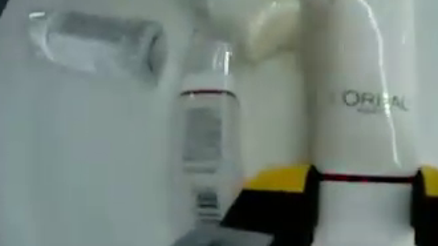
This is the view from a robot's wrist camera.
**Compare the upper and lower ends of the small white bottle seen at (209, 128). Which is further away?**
Upper

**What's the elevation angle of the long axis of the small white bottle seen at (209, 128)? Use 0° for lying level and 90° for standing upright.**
1°

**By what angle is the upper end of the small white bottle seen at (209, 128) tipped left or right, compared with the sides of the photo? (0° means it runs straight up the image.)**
2° left

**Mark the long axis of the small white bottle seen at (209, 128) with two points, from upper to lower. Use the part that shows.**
(211, 33) and (218, 223)

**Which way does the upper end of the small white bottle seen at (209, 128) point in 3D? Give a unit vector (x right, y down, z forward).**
(-0.02, -0.90, 0.43)

